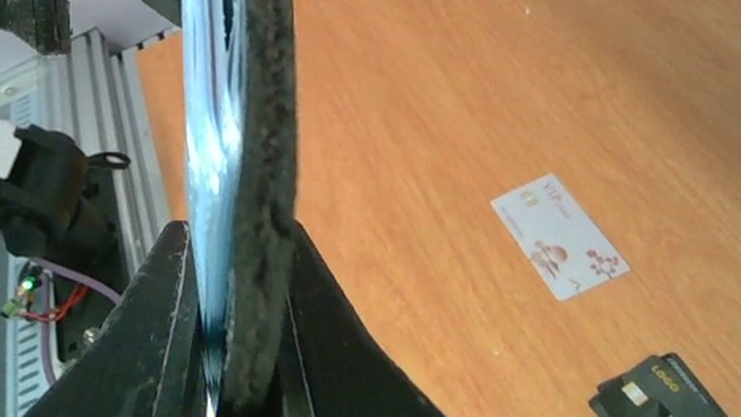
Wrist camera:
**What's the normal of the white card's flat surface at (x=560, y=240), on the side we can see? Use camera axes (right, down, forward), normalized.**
(-0.19, -0.46, -0.87)

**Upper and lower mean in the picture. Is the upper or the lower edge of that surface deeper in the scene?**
Upper.

